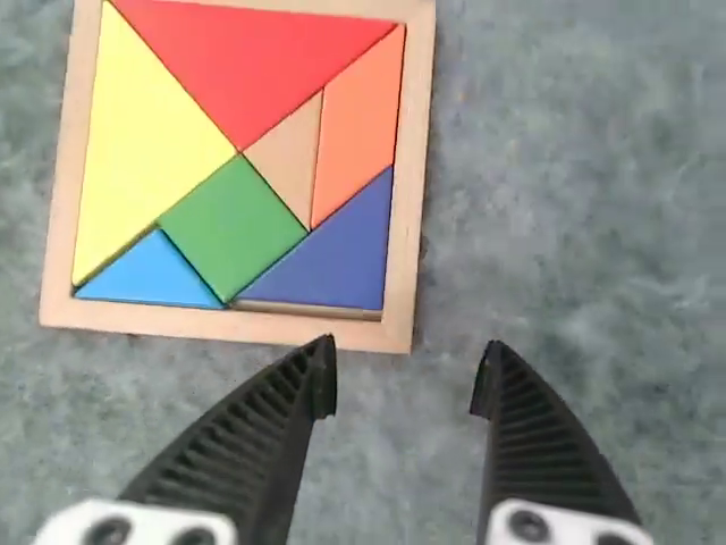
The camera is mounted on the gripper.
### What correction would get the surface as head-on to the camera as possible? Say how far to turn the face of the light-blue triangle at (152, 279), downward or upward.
turn it down by 4 degrees

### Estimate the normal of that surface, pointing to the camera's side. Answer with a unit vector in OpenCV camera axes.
x=-0.01, y=-0.07, z=-1.00

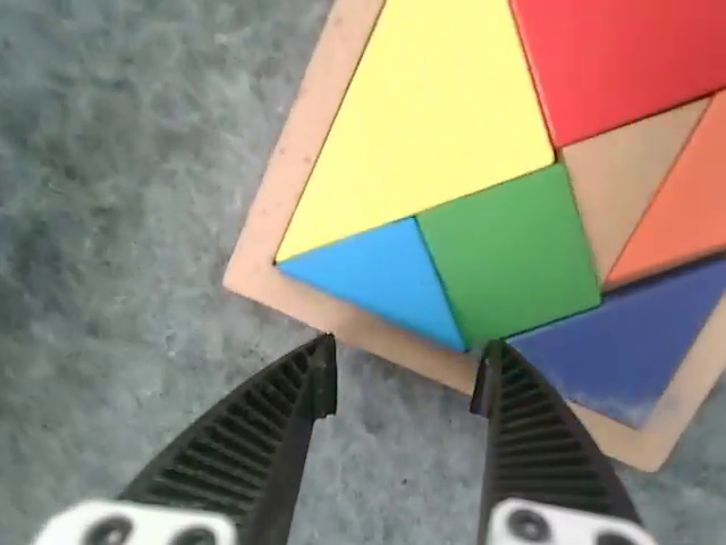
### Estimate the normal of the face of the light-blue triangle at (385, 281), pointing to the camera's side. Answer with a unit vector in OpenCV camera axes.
x=-0.02, y=0.19, z=-0.98

